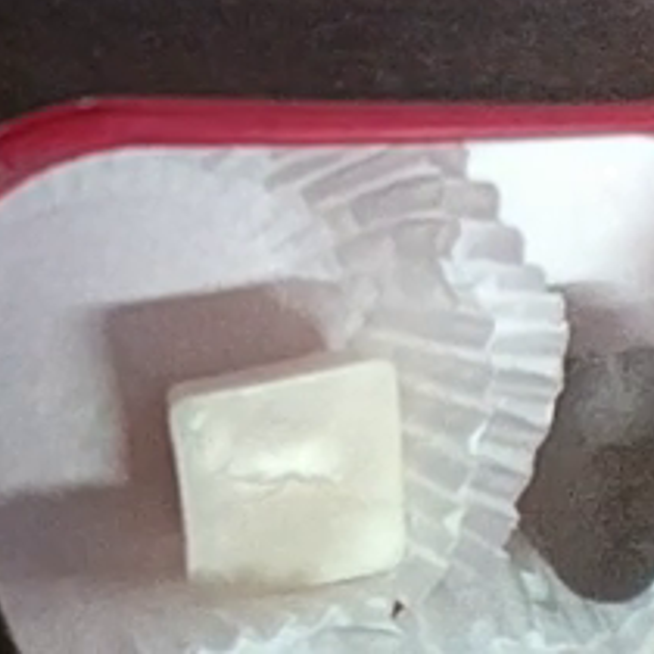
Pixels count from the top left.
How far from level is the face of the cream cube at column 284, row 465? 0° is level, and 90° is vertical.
13 degrees
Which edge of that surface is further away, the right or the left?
The right edge
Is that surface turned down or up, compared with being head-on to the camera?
Down
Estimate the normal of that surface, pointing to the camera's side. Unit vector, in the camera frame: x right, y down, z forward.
x=0.47, y=0.17, z=-0.87
